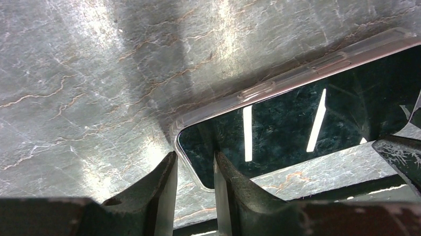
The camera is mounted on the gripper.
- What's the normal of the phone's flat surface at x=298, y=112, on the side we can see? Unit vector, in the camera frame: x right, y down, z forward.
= x=0.16, y=0.61, z=-0.78
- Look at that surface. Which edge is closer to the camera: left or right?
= the left edge
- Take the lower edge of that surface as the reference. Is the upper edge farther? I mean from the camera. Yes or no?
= no
